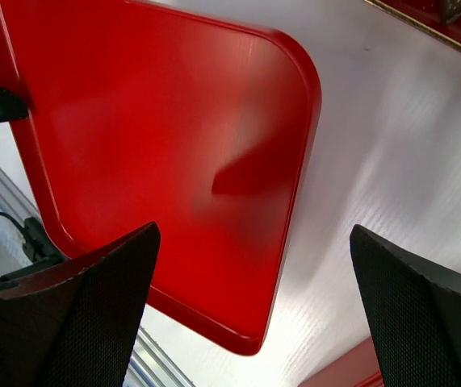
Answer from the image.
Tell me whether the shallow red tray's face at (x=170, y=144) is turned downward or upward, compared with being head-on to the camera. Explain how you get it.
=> Normal (right, down, forward): (-0.50, 0.42, -0.76)
Result: Down
